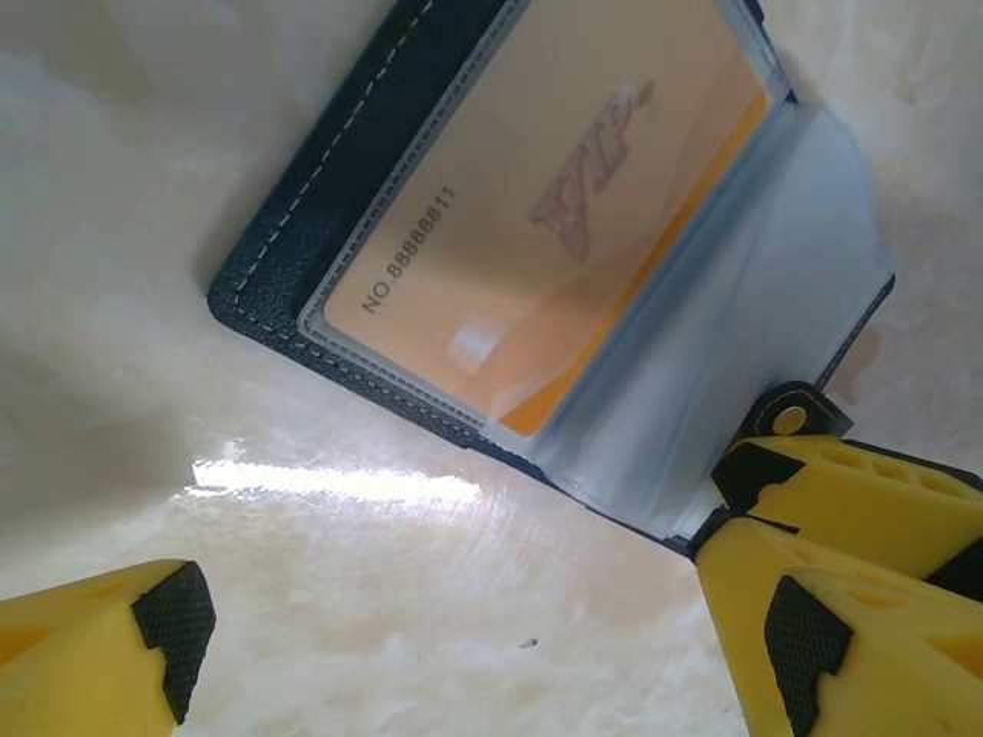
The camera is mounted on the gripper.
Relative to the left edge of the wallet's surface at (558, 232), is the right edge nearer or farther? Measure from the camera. farther
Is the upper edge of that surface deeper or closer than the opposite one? closer
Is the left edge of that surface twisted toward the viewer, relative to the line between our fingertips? yes
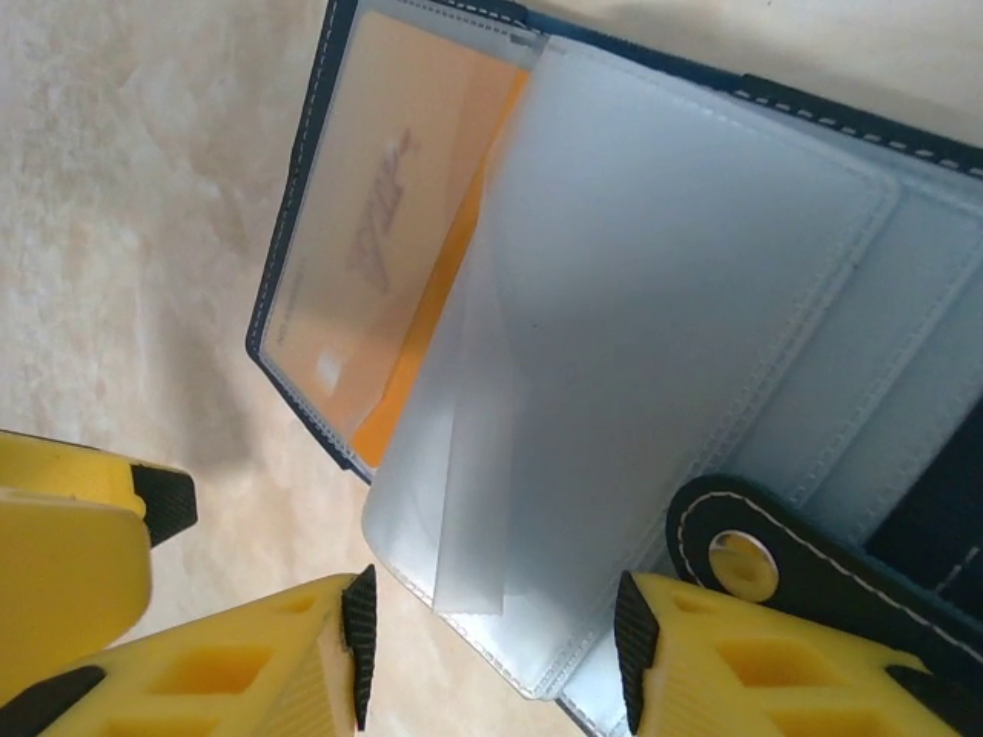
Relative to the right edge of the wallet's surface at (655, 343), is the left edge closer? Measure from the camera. no
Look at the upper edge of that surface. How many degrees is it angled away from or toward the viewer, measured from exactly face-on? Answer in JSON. {"direction": "toward", "degrees": 1}
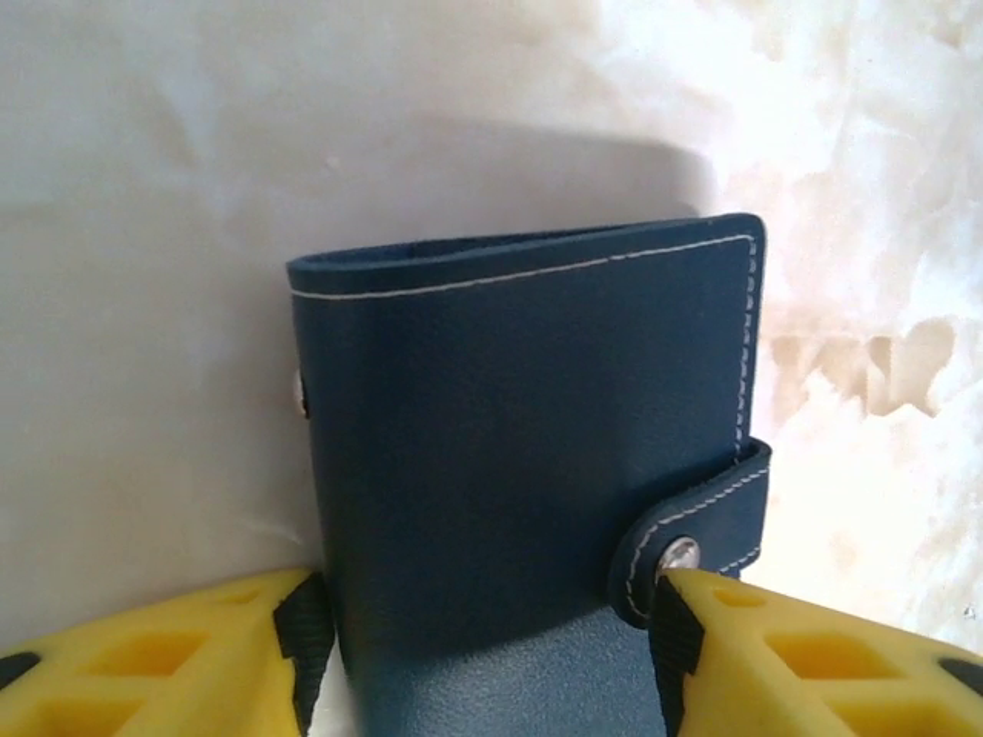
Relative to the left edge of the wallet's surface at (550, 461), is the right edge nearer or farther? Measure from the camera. farther
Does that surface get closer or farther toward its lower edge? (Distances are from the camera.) farther
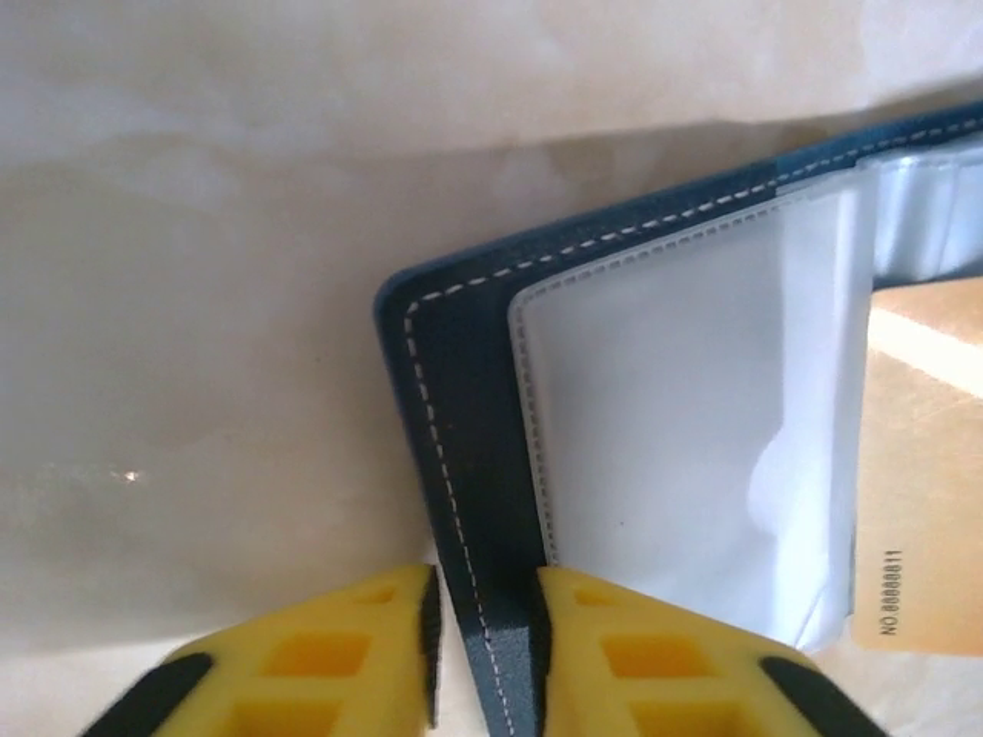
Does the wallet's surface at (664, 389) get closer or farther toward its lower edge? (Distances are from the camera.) farther
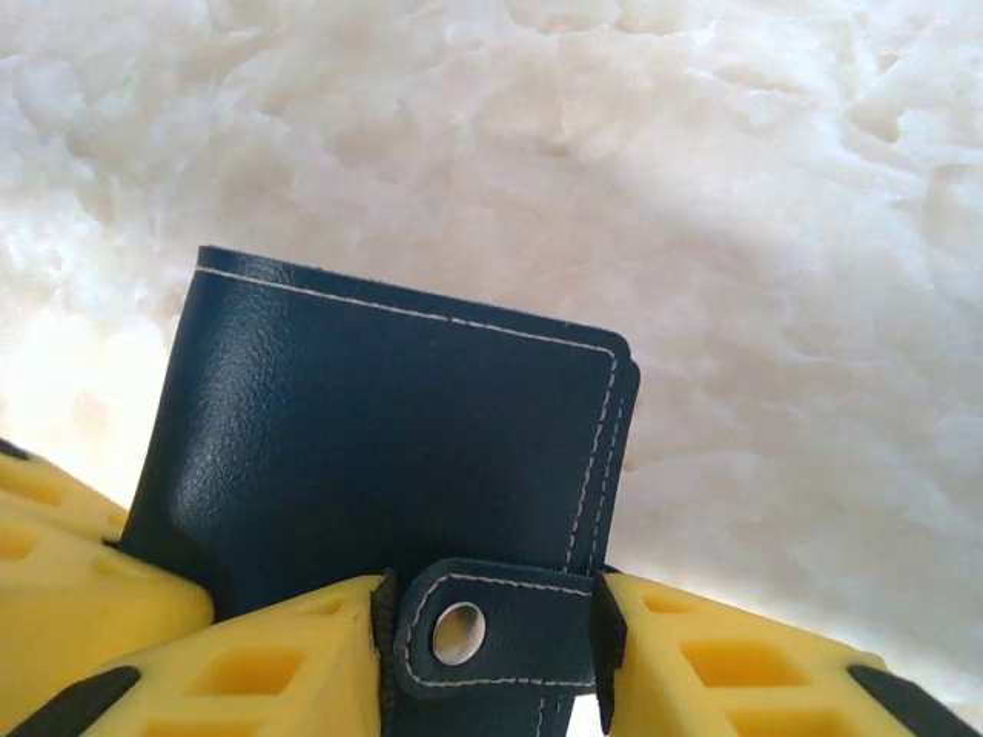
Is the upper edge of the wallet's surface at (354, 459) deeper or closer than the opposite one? closer
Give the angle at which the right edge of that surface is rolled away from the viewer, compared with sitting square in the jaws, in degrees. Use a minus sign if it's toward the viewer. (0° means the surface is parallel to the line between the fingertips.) 12
